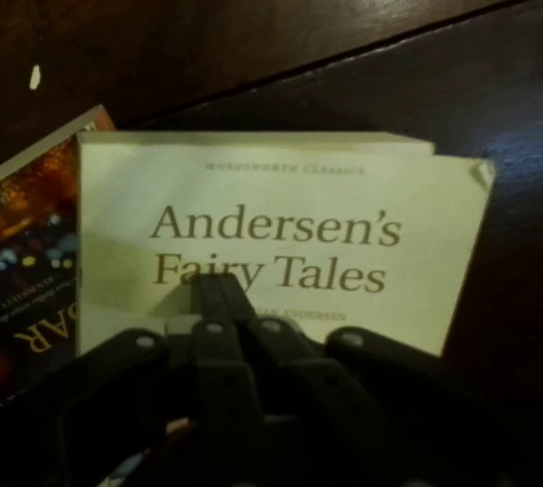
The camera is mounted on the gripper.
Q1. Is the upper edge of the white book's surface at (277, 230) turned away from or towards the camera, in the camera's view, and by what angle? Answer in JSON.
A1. {"direction": "towards", "degrees": 20}

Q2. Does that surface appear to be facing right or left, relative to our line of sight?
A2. Right.

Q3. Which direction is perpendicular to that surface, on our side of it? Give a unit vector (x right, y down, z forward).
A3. x=0.26, y=0.35, z=-0.90

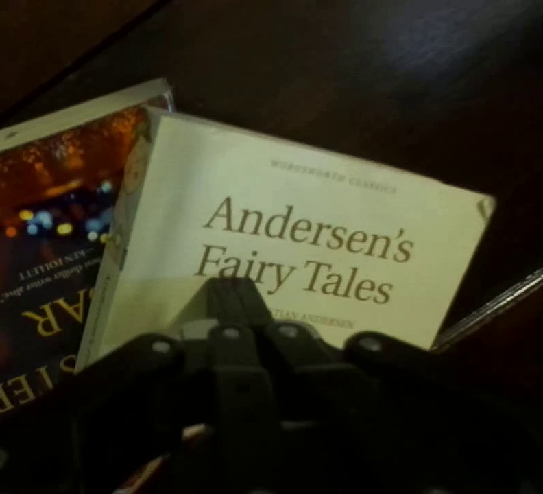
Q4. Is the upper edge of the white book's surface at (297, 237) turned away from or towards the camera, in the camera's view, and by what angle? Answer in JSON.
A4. {"direction": "towards", "degrees": 21}

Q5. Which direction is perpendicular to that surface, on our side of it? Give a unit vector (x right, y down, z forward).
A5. x=0.35, y=0.35, z=-0.87

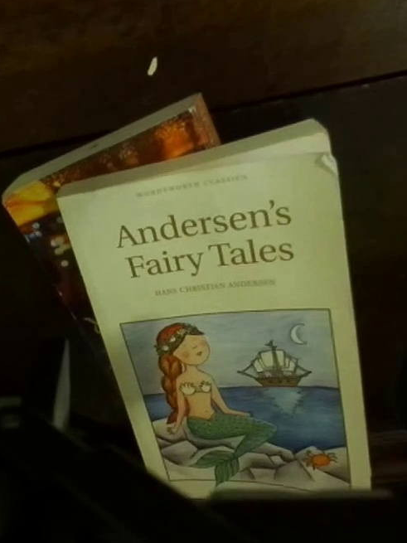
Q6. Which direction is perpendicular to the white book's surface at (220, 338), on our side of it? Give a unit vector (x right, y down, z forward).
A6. x=-0.09, y=0.47, z=-0.88

